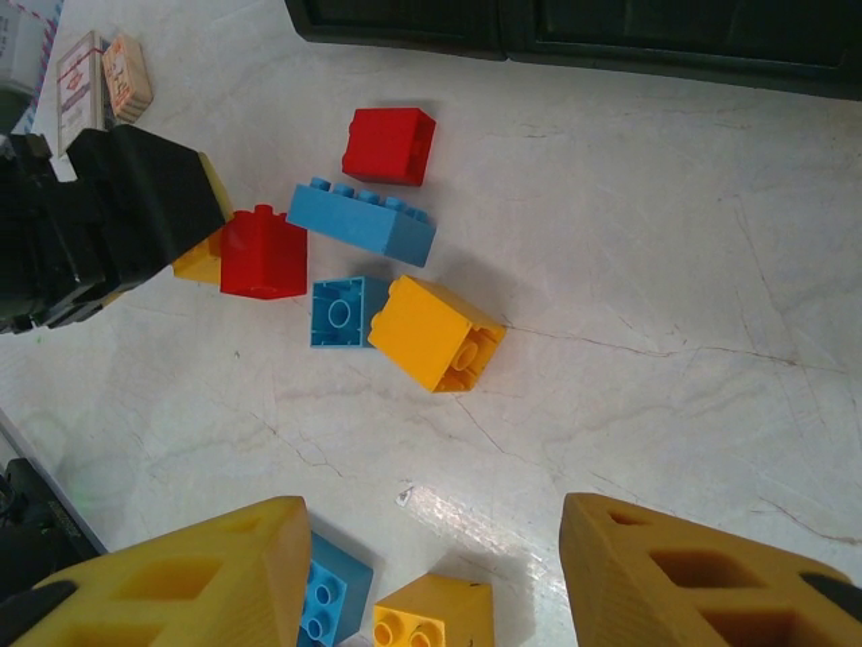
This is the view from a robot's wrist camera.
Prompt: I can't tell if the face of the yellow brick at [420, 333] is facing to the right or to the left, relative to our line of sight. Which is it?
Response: To the left

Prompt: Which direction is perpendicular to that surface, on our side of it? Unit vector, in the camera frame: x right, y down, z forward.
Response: (-0.52, -0.09, -0.85)

